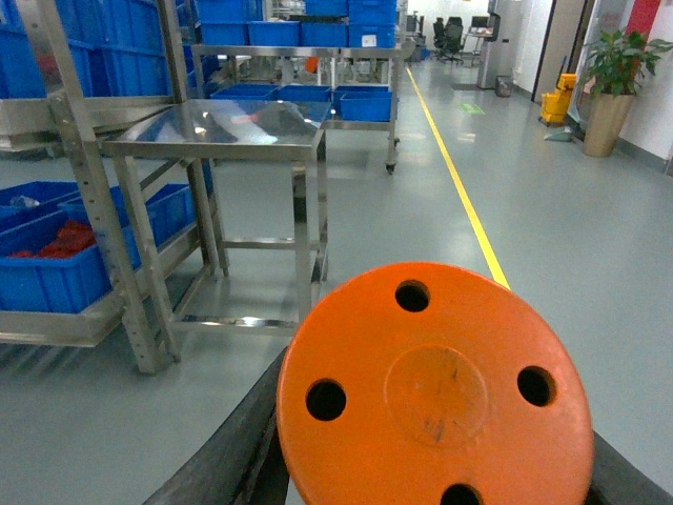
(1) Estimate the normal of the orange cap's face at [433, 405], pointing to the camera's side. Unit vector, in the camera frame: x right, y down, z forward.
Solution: x=-0.04, y=-0.28, z=-0.96
